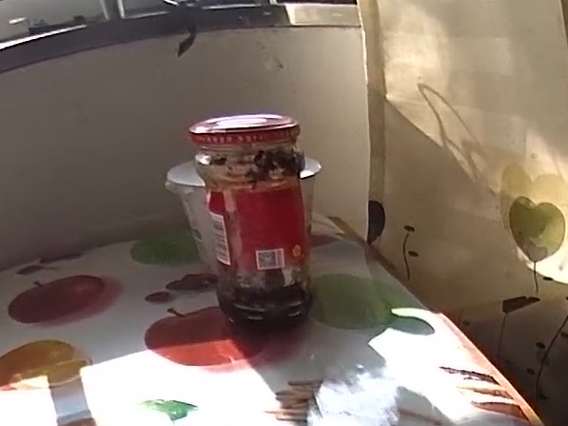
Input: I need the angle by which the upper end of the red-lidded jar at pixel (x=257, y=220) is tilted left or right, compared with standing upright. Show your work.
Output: Ends: upper (x=243, y=114); lower (x=267, y=328)
Axis, lower to upper (right, down, forward): x=-0.05, y=-0.96, z=-0.29
Up: x=-0.06, y=-0.95, z=-0.30
Result: 1 deg right
